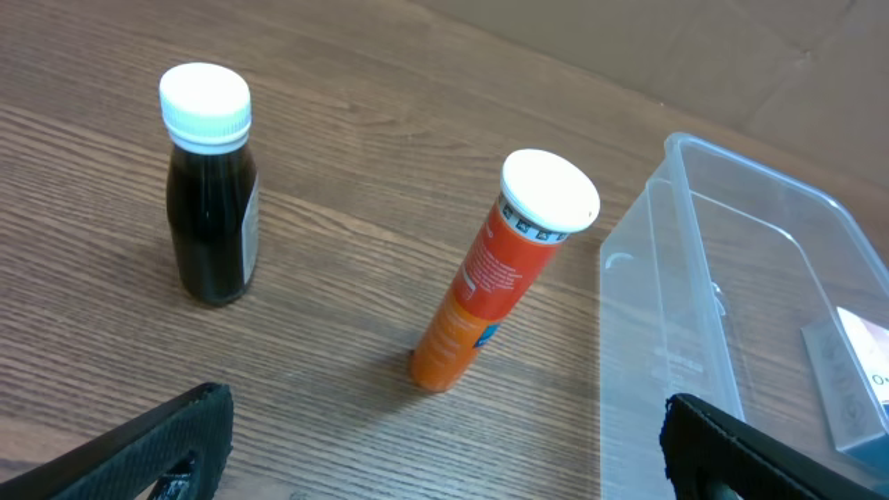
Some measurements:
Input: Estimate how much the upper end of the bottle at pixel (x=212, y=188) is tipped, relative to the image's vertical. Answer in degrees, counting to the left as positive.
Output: 6
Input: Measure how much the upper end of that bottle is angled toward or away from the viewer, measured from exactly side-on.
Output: 37 deg toward the viewer
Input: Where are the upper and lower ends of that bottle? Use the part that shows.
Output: (x=200, y=63) and (x=224, y=304)
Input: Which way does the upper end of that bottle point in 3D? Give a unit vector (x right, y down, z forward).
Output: x=0.24, y=-0.74, z=-0.63
